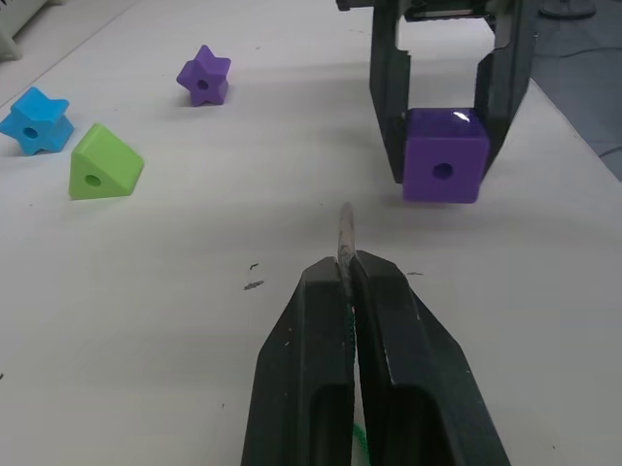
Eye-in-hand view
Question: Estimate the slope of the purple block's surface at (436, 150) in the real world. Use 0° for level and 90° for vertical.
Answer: 82 degrees

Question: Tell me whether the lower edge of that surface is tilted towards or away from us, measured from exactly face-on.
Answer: Away from us

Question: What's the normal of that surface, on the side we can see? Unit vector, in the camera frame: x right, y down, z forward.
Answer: x=-0.17, y=0.61, z=-0.78

